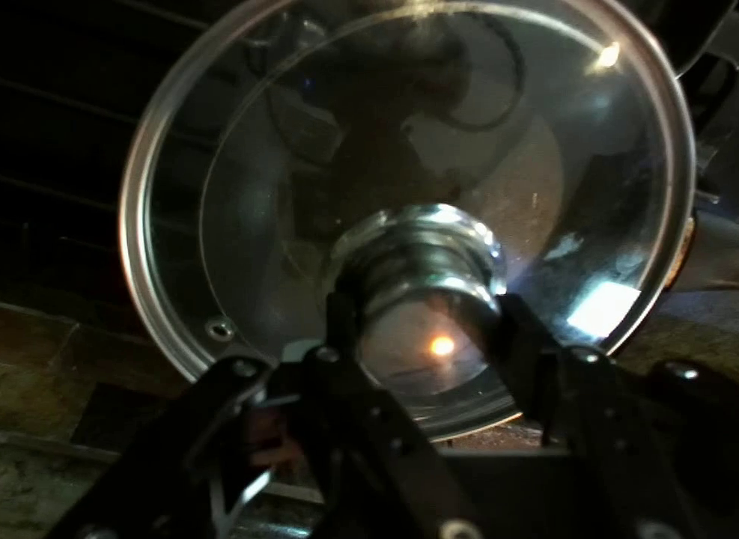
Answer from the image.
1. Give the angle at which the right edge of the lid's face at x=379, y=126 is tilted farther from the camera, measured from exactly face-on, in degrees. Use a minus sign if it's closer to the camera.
9
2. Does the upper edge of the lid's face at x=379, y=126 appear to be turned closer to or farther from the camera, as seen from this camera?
Closer.
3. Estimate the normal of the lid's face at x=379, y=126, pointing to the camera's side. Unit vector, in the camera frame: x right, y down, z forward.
x=0.13, y=0.51, z=-0.85
